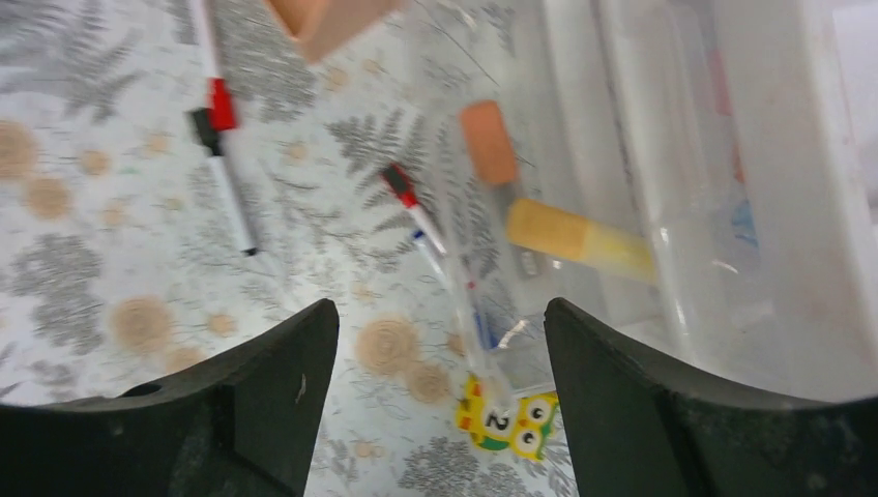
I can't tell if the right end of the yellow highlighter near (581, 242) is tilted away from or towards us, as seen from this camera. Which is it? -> Away.
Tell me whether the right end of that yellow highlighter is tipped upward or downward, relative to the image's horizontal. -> Down.
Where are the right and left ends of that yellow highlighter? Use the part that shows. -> (660, 269) and (507, 216)
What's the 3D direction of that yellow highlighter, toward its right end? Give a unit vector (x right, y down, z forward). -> [0.92, 0.28, 0.26]
